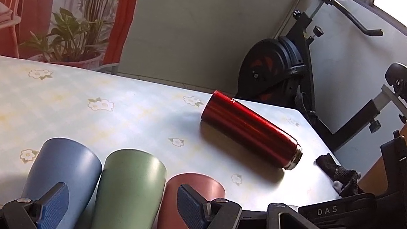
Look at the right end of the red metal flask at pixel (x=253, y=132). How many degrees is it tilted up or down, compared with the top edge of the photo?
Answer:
down by 34 deg
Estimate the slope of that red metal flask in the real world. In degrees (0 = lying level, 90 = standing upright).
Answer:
0 deg
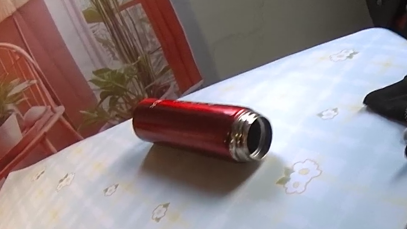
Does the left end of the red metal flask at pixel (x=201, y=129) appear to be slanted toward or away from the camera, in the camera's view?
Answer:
away from the camera
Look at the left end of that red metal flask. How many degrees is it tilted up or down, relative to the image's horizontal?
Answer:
up by 10 deg
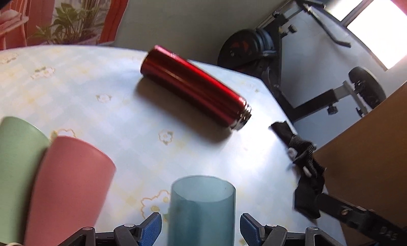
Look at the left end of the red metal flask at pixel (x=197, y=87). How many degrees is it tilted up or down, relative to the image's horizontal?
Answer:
up by 33 deg
